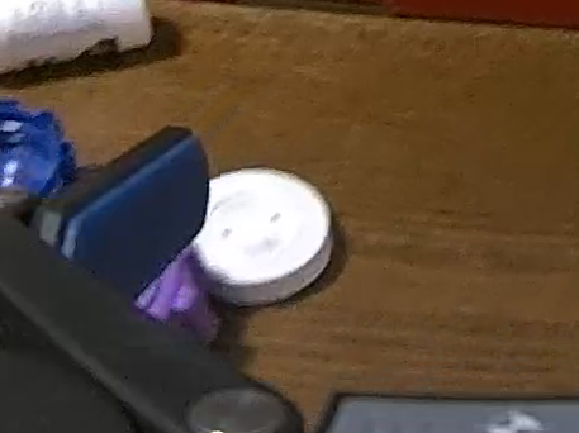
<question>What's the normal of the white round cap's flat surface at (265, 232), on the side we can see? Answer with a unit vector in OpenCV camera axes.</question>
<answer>[-0.11, -0.68, -0.72]</answer>
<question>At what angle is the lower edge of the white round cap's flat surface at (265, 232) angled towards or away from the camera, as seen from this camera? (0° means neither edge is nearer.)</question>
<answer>43 deg towards</answer>
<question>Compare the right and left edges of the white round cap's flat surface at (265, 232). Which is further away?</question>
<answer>Left</answer>
